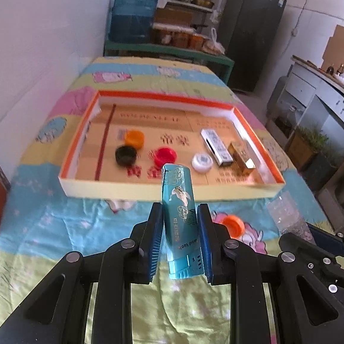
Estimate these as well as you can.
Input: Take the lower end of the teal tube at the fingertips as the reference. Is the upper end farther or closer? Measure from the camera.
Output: farther
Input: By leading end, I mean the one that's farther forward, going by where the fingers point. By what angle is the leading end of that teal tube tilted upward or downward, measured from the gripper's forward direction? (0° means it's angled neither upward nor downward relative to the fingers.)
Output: upward by 40°
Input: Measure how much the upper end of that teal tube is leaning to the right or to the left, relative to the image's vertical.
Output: to the left by 5°
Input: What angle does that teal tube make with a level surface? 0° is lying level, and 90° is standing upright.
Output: 10°
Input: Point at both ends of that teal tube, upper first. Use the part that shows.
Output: (176, 162) and (185, 278)
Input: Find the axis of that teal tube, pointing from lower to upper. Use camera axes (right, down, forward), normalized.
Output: [-0.05, -0.85, 0.52]
